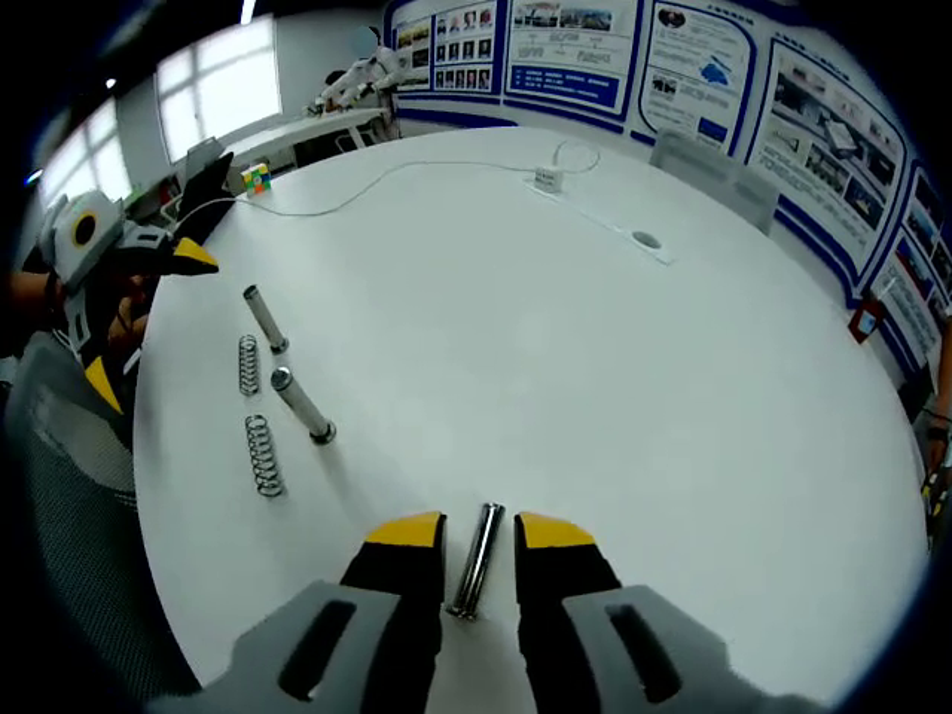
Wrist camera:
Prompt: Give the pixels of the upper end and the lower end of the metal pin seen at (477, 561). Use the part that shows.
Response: (494, 503) and (460, 617)

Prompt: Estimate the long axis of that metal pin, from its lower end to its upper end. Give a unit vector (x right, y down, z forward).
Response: x=0.27, y=-0.71, z=0.65

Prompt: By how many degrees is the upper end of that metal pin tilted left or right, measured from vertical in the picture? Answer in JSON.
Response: {"direction": "right", "degrees": 16}

